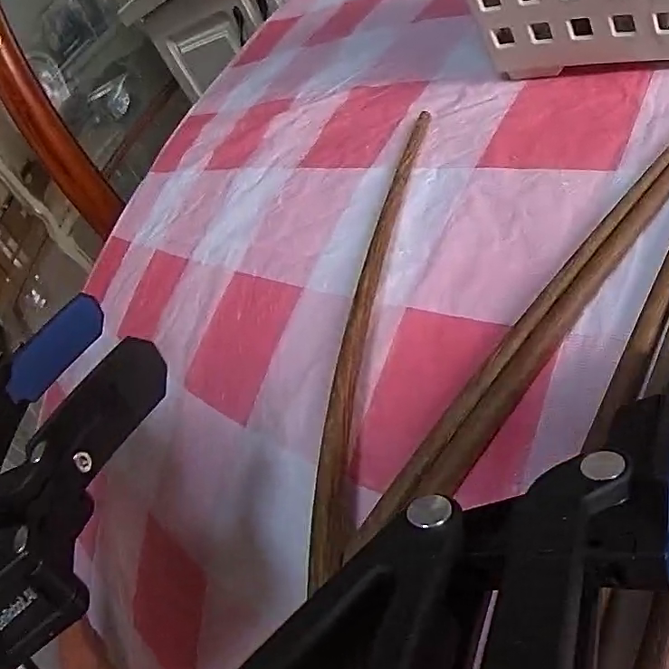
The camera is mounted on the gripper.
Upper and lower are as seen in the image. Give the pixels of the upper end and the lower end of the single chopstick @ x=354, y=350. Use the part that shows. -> x=424, y=110 and x=329, y=597
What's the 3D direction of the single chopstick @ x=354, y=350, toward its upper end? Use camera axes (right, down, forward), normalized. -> [0.25, -0.87, 0.42]
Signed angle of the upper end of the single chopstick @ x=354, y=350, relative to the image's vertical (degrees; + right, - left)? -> 11
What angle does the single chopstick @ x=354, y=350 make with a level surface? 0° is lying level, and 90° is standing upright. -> 1 degree
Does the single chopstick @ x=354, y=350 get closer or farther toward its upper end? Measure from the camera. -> farther
